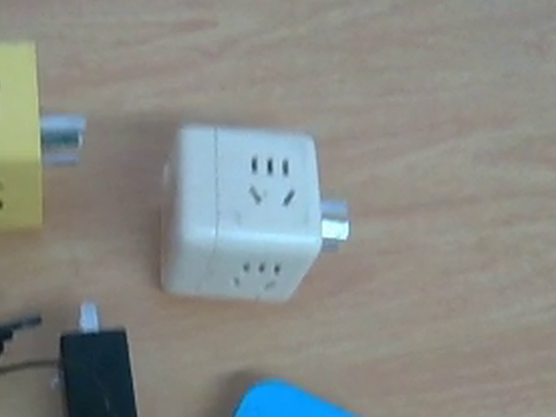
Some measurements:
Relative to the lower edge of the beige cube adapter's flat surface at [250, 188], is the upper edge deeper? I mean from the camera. yes
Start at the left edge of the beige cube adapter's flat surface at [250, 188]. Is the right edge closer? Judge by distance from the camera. no
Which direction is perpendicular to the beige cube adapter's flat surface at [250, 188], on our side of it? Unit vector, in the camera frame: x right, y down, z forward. [0.25, -0.49, -0.83]
